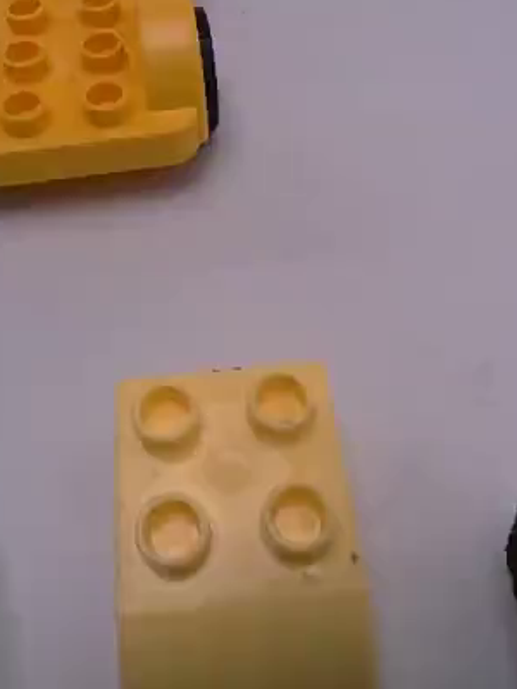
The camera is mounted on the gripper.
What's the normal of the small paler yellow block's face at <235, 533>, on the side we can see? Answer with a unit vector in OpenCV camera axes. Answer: [0.02, -0.45, -0.89]
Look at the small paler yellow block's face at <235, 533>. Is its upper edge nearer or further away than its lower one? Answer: Further away.
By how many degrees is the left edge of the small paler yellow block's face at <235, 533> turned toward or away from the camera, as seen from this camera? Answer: 0°.
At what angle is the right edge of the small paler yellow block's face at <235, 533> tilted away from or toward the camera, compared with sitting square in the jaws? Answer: 0°.
